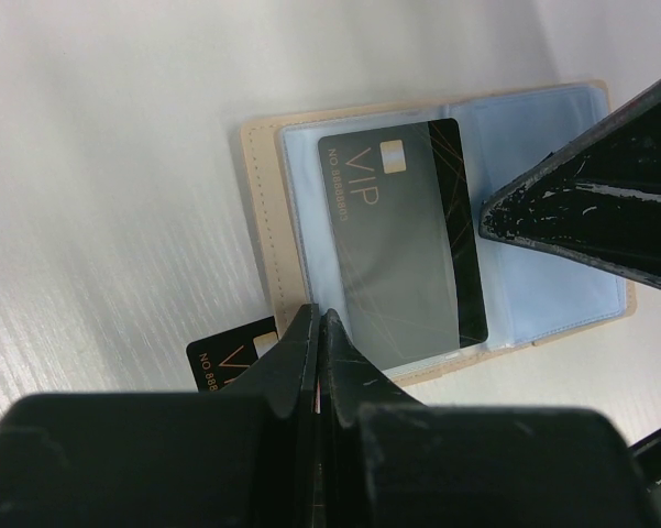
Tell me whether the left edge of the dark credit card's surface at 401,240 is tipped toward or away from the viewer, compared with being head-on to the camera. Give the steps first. Normal (right, down, forward): (0.23, 0.06, -0.97)
Result: Toward.
